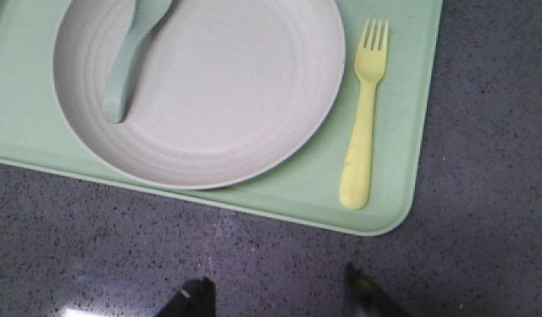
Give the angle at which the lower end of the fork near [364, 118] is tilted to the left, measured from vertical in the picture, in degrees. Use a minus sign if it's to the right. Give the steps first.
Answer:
Ends: lower [352, 209]; upper [377, 19]
Result: 7
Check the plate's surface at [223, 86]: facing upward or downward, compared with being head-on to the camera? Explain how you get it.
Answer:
Normal (right, down, forward): [-0.02, -0.31, -0.95]
Result: Upward
